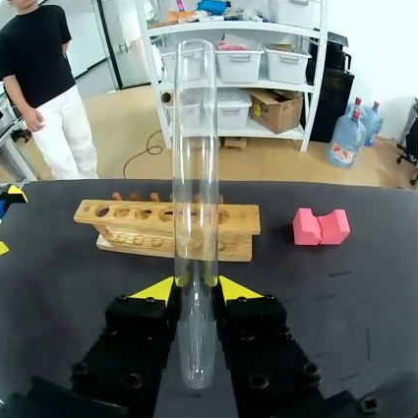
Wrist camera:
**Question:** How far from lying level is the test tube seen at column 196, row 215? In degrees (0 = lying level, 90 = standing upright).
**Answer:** 38°

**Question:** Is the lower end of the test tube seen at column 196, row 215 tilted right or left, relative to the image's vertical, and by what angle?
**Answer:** 0°

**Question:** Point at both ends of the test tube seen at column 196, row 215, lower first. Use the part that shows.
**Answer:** column 198, row 389 and column 196, row 40

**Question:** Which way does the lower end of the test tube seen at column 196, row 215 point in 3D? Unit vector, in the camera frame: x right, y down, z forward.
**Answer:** [0.00, 1.00, 0.02]

